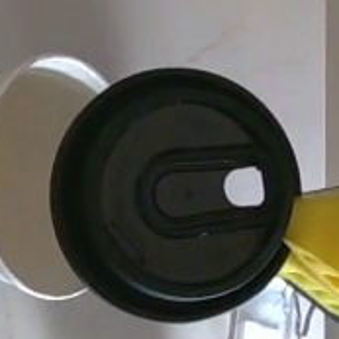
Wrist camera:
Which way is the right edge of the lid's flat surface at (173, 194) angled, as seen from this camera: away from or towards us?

Away.

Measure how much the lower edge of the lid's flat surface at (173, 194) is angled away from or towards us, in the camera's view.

5 degrees towards.

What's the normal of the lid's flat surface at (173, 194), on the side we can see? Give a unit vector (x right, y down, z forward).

[0.35, -0.11, -0.93]

